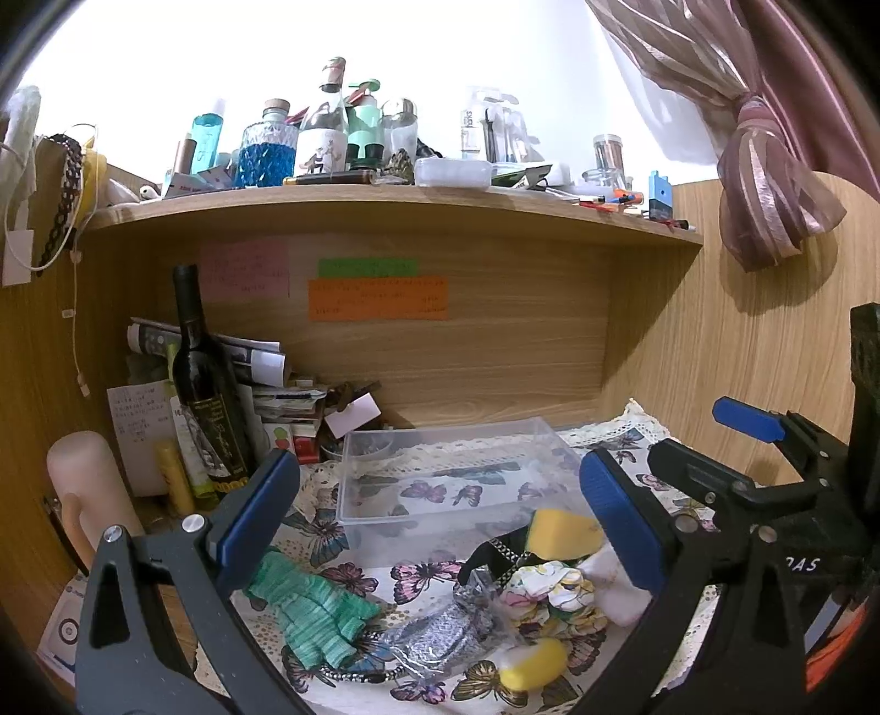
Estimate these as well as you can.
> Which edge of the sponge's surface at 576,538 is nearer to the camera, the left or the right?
left
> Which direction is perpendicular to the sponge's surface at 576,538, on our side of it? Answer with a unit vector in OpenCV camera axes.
[0.42, -0.37, -0.83]
